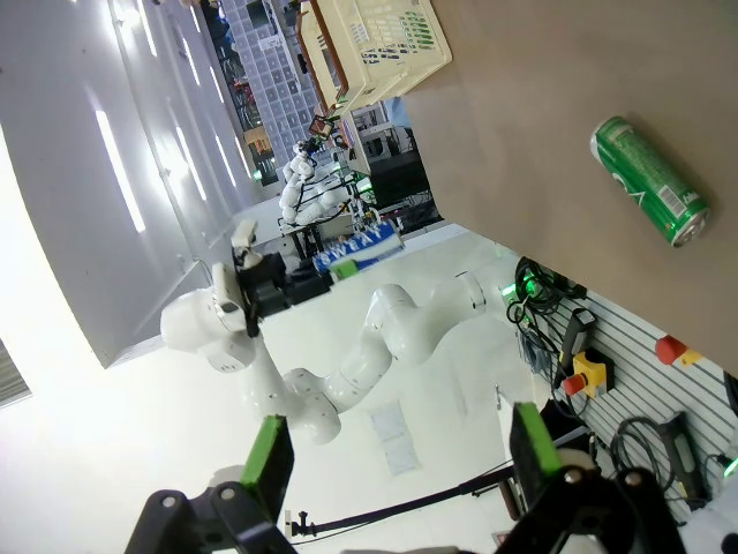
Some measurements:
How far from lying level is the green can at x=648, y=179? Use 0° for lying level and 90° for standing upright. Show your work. Ends: lower x=696, y=235; upper x=597, y=128
Axis, upper to lower (right, down, forward): x=0.34, y=0.76, z=-0.55
Up: x=-0.93, y=0.36, z=-0.07
Result: 0°
